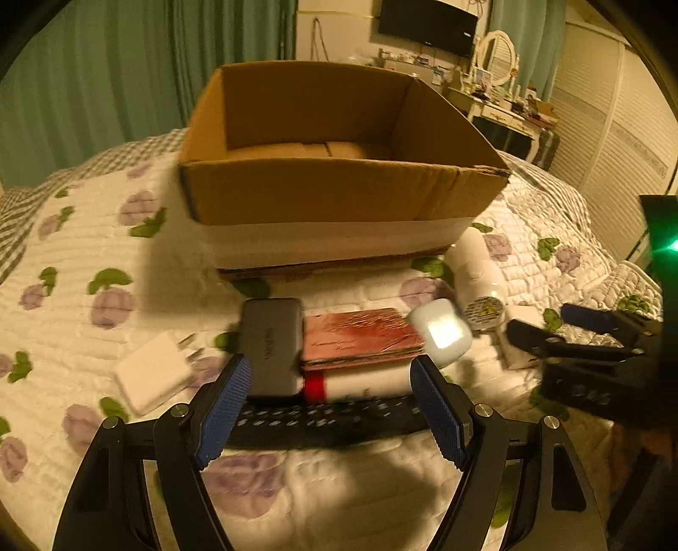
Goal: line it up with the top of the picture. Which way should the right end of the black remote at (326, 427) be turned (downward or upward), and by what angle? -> turn it down by 5 degrees
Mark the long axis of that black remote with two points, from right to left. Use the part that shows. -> (425, 411) and (225, 429)
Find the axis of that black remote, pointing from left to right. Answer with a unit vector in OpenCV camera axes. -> [0.99, -0.04, 0.16]
